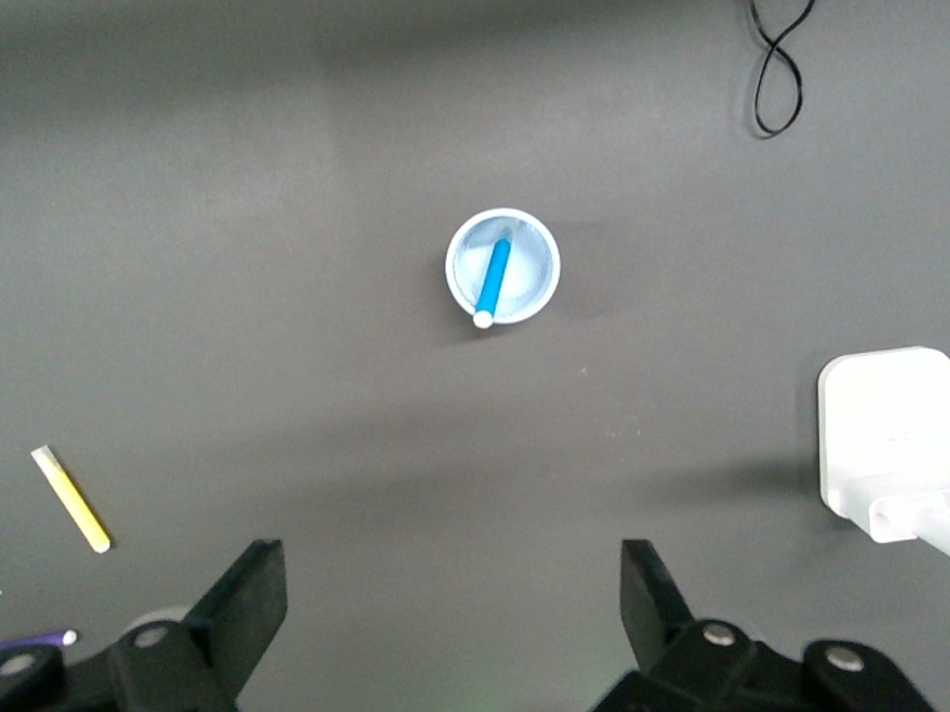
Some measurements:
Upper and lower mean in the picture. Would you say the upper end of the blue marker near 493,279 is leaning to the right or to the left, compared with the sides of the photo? right
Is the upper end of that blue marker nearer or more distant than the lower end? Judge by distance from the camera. more distant
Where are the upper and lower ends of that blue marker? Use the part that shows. 507,229 and 480,328
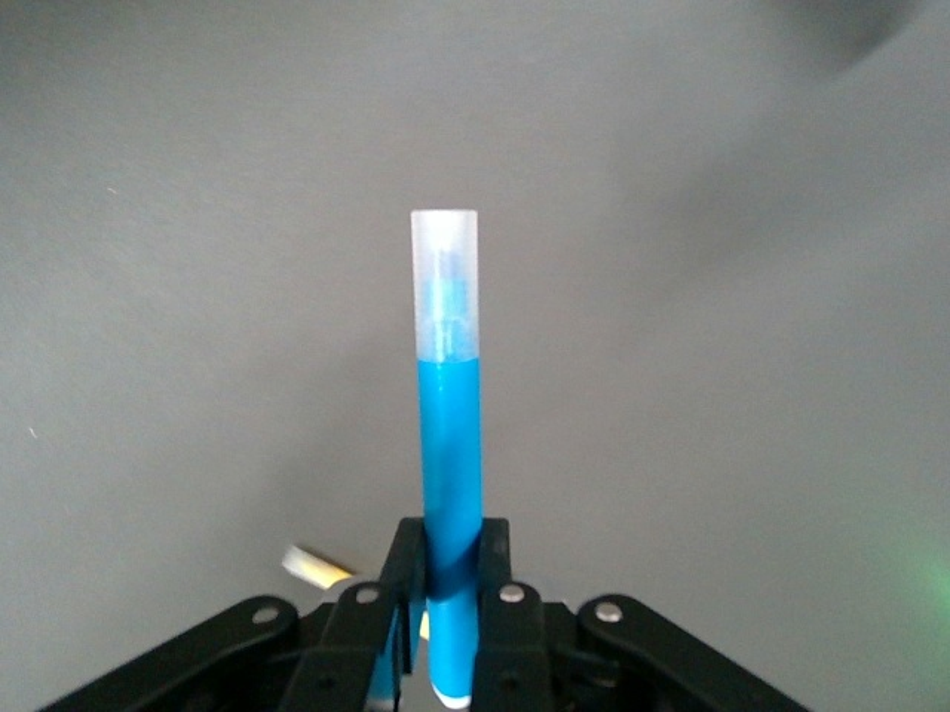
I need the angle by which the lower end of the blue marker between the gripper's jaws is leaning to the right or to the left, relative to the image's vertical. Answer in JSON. {"direction": "right", "degrees": 1}
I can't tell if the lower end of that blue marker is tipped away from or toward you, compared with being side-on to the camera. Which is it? away
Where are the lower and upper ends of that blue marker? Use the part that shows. 457,708 and 444,211
